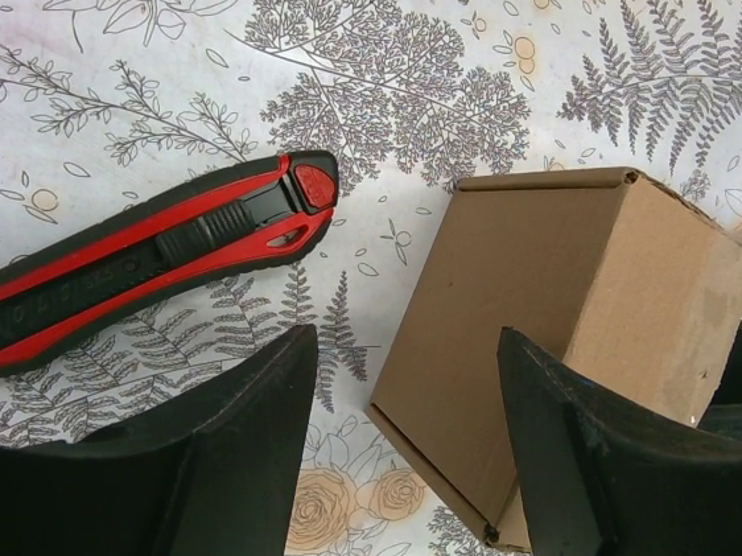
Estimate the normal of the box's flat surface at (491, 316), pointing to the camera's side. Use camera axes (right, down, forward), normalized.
[-0.87, -0.35, -0.35]
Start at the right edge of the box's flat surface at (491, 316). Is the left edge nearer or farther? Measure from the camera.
Farther.
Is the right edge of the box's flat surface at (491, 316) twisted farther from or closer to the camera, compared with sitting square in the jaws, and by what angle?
Closer by 57°.
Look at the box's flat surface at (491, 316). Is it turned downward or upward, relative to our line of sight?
Up.
